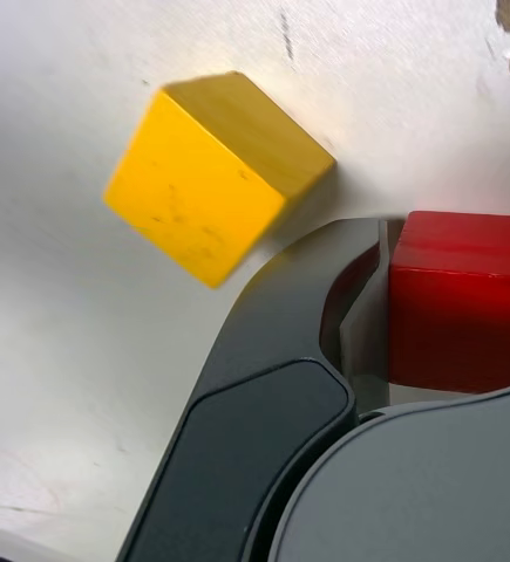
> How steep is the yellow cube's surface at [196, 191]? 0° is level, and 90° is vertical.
1 deg
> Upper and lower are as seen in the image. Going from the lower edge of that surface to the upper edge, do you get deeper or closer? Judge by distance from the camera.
closer
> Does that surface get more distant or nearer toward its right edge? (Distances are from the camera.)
nearer
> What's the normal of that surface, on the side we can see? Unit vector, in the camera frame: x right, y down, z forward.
[-0.42, 0.46, -0.78]
